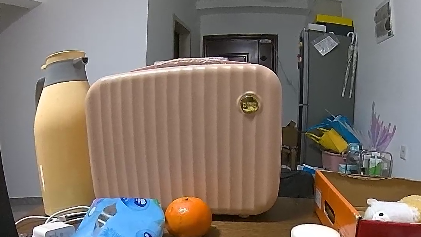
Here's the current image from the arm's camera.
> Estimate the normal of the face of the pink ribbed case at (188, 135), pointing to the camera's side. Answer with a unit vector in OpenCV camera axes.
[-0.14, 0.04, -0.99]
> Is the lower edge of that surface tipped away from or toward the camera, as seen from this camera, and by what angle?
6 degrees away from the camera
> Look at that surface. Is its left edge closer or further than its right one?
further
